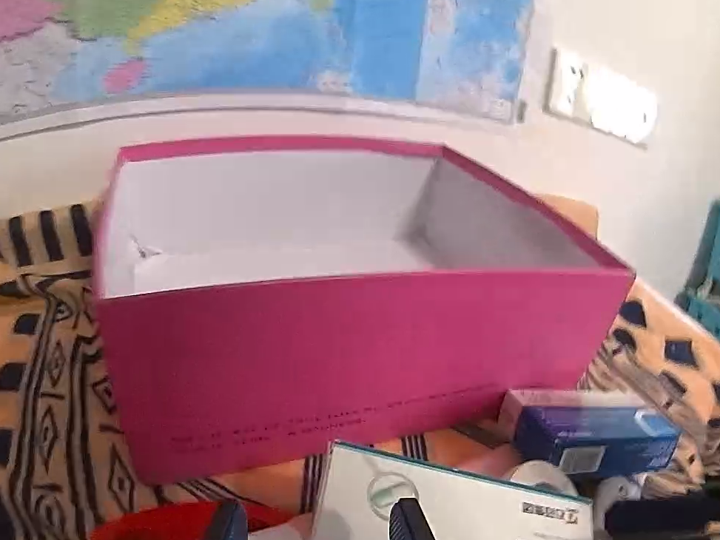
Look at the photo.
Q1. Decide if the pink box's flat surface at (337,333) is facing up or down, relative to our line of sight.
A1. down

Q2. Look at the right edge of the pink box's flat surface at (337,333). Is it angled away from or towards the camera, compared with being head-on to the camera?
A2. away

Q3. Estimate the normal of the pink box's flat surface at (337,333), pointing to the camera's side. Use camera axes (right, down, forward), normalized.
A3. (0.38, 0.48, -0.79)

